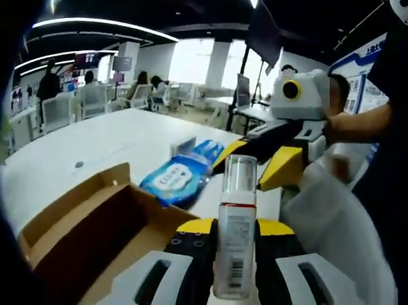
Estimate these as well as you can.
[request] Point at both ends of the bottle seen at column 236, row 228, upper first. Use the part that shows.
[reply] column 242, row 155 and column 230, row 299
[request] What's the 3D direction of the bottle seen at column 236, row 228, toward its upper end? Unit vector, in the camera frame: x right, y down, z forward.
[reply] x=0.17, y=-0.90, z=0.41
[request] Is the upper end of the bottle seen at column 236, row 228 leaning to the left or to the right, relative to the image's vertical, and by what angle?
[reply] 5 degrees right
